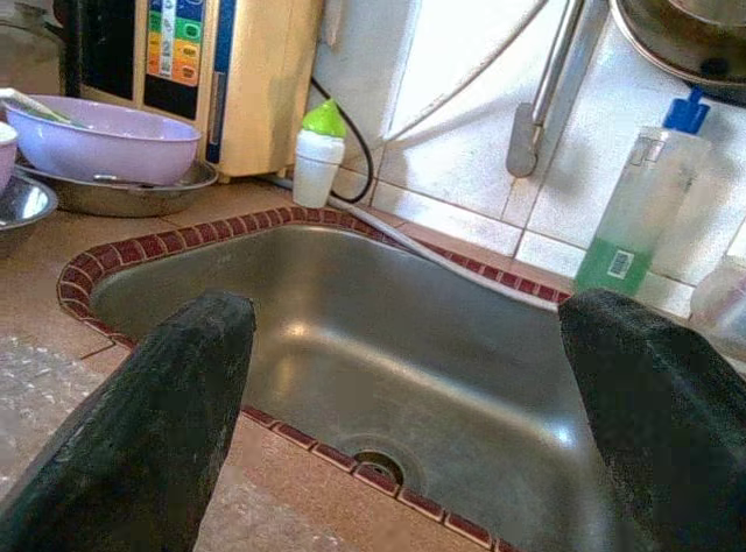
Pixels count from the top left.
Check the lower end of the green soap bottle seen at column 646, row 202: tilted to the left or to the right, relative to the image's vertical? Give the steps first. Ends: lower column 597, row 299; upper column 703, row 89
Result: left
